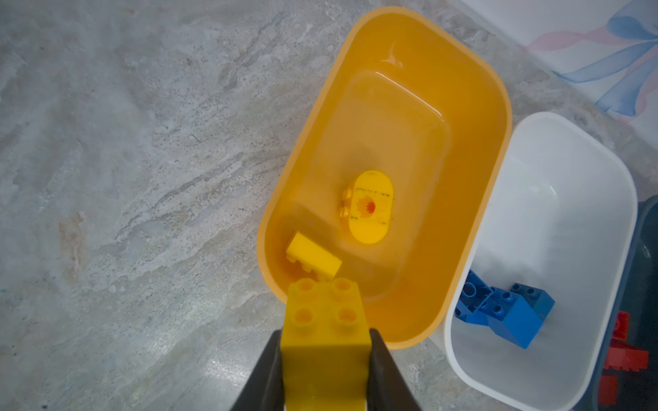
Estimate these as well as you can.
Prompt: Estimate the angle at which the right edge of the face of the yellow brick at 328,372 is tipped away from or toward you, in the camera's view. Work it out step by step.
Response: Normal (right, down, forward): (0.04, 0.20, -0.98)
Result: 3° away from me

